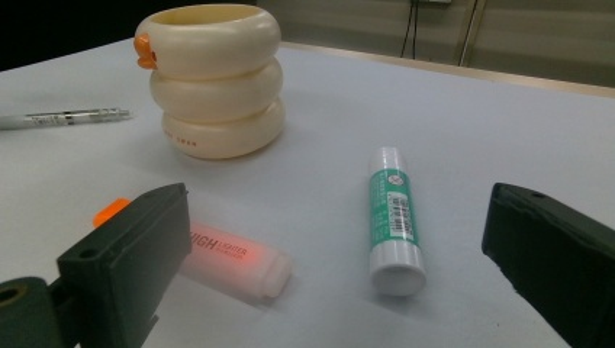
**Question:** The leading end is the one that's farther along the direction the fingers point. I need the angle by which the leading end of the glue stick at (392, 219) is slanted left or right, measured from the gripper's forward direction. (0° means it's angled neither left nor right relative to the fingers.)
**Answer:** 9 degrees right

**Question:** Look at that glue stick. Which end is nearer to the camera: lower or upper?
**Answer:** The lower end

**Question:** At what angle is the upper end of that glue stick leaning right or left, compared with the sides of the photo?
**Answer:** 5 degrees left

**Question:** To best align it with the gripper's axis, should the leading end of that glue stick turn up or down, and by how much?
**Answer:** Turn it 21 degrees down

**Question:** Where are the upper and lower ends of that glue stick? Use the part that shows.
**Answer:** (385, 148) and (399, 295)

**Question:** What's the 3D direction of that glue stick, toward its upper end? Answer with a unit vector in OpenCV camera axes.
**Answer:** [0.14, -0.62, 0.77]

